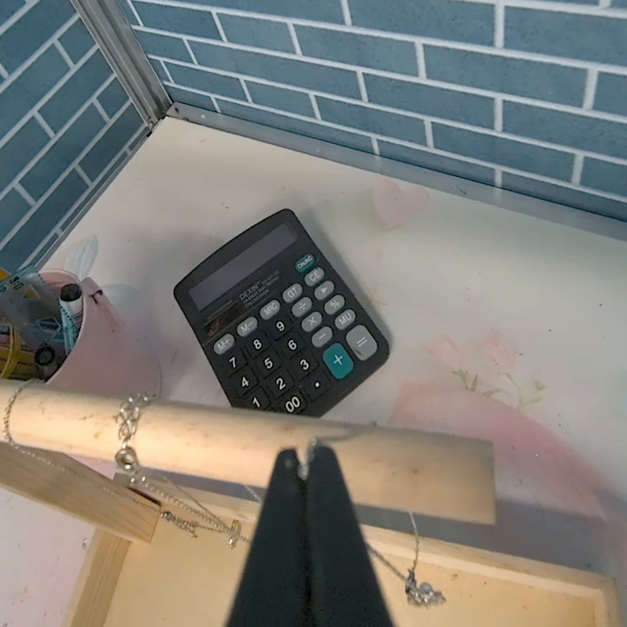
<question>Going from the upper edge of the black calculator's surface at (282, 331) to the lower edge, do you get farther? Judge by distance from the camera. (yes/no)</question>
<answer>no</answer>
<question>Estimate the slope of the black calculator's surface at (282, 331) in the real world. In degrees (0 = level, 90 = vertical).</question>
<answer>7 degrees</answer>
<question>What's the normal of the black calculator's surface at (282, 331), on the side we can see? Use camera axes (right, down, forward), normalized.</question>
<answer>x=-0.13, y=-0.36, z=-0.93</answer>
